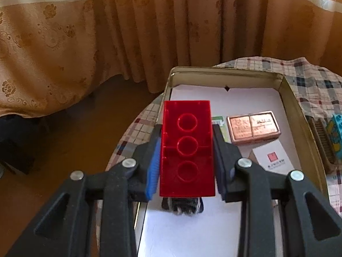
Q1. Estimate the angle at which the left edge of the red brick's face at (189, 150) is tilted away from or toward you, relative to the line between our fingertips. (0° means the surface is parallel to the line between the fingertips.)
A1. away from me by 3°

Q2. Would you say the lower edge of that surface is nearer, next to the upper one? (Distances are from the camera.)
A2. yes

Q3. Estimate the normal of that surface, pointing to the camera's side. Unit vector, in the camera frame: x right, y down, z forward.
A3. (-0.13, -0.31, -0.94)

